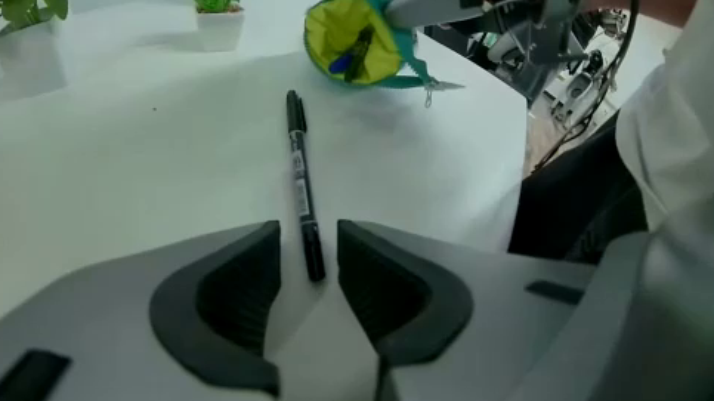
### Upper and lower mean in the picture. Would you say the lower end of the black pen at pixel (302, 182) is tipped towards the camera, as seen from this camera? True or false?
true

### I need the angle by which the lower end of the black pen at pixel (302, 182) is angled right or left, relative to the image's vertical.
7 degrees right

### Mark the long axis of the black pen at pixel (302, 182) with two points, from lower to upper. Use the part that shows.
(315, 282) and (292, 90)

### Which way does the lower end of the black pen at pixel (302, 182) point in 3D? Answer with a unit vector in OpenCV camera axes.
[0.24, 0.91, -0.35]

